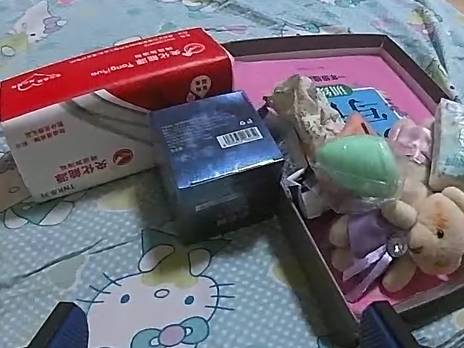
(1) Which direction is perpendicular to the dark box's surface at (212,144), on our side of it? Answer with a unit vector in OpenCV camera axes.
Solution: x=0.06, y=-0.61, z=-0.79
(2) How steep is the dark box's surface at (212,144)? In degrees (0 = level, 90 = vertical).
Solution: 3°
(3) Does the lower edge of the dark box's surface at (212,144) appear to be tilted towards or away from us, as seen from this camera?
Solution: towards
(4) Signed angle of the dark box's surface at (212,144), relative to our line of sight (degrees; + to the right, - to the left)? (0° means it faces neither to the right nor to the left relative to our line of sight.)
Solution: 2
